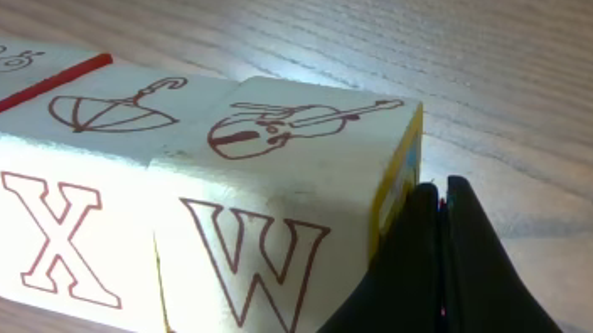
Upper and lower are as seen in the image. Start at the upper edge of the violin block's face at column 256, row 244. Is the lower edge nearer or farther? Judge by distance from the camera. farther
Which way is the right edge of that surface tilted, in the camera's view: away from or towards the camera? towards
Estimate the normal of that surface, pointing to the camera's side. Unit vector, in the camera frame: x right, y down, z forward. [-0.37, 0.50, -0.78]
